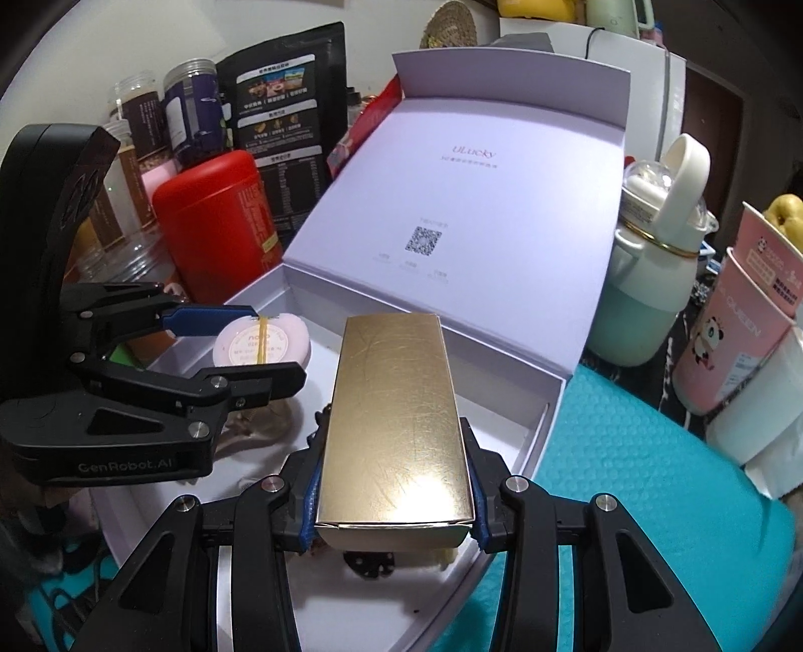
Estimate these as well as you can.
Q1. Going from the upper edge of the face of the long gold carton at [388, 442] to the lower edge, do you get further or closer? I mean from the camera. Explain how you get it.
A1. Normal (right, down, forward): [0.00, -0.81, -0.58]
Result: Closer

